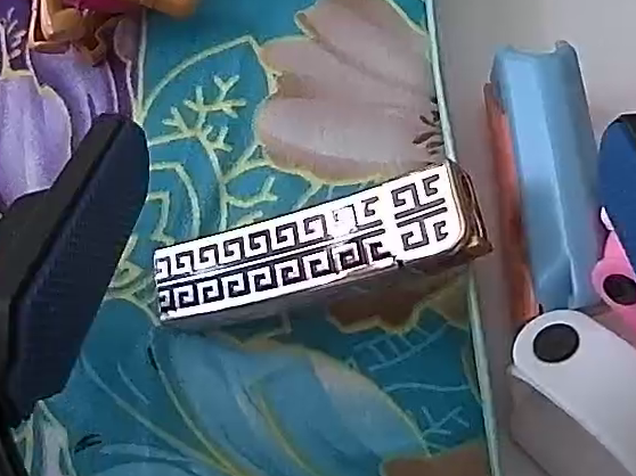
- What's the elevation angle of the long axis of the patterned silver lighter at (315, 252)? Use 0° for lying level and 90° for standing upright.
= 27 deg.
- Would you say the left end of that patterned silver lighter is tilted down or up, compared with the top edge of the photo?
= Down.
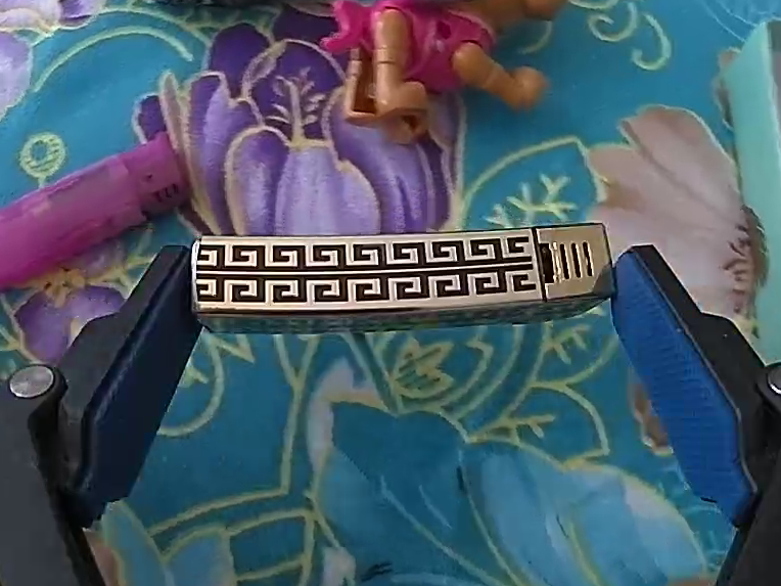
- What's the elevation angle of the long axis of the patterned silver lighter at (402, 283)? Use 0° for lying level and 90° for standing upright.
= 1 deg.
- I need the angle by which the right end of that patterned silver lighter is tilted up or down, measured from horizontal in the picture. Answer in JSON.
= {"direction": "up", "degrees": 3}
